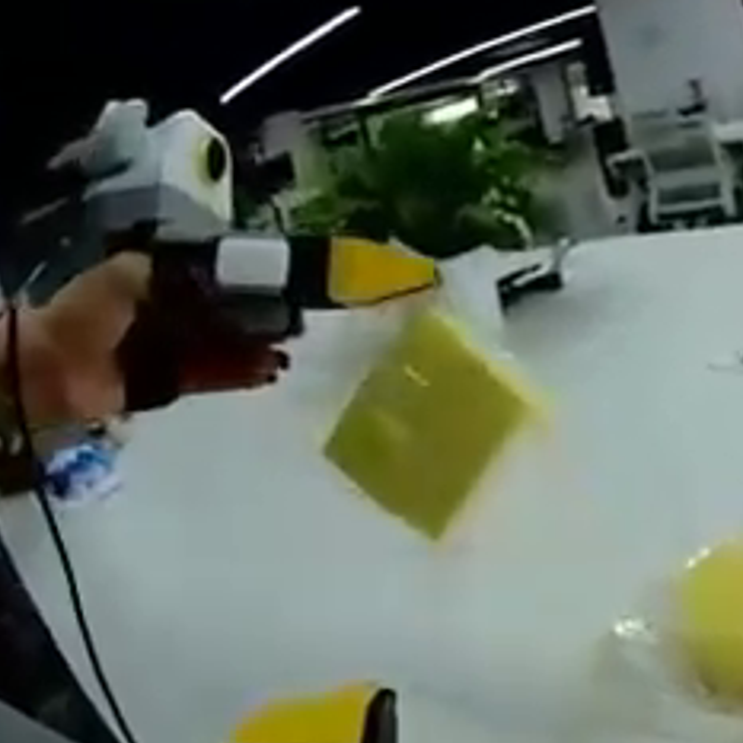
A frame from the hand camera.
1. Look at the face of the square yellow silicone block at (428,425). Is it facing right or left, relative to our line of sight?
left
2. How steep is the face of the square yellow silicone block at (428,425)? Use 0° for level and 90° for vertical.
67°
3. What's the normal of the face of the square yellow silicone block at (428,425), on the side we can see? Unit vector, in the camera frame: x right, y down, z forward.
x=-0.42, y=0.01, z=-0.91
